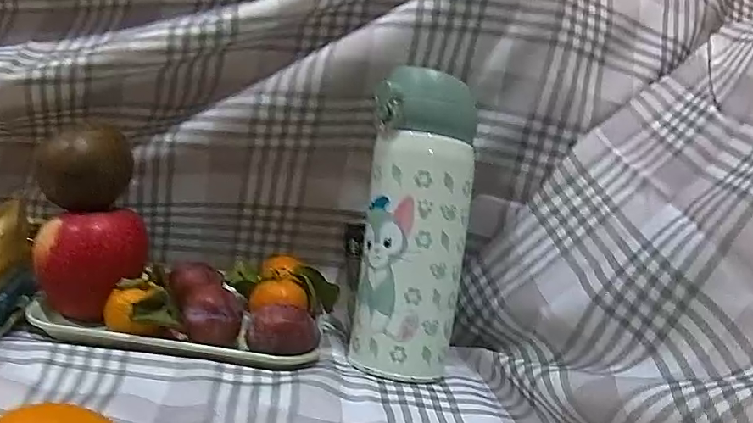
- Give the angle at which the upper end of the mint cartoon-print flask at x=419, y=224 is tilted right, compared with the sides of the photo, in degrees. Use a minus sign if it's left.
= 7
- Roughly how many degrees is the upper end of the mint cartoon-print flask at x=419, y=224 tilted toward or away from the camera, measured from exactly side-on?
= 1 degree away from the camera.
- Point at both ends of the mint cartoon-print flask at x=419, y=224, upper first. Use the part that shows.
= x=434, y=68 and x=394, y=380
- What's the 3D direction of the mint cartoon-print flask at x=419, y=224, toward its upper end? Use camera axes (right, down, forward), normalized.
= (0.14, -0.99, 0.03)
